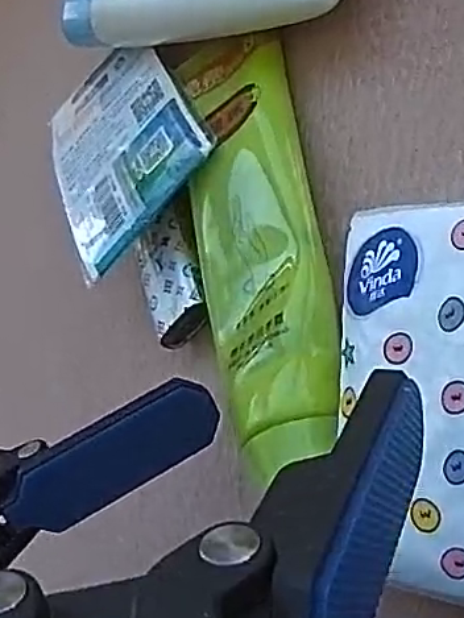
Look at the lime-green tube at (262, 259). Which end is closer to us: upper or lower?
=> the lower end
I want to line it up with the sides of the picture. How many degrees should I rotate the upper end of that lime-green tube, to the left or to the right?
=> turn it 9 degrees to the right
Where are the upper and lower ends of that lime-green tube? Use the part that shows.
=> (236, 38) and (304, 477)
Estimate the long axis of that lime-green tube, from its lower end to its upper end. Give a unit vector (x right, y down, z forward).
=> x=-0.12, y=-0.89, z=0.44
